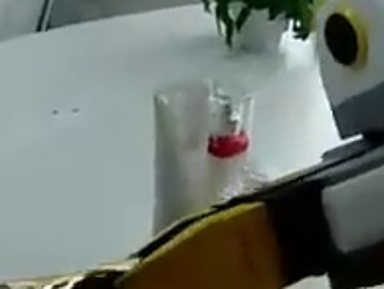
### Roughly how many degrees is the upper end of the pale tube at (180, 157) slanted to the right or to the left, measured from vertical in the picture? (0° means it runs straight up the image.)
Right by 5 degrees

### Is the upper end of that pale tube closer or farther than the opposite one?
Closer

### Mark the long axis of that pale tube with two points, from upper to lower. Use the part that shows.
(186, 78) and (171, 236)

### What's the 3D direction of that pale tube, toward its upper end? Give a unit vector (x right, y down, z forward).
[0.10, -0.93, -0.36]

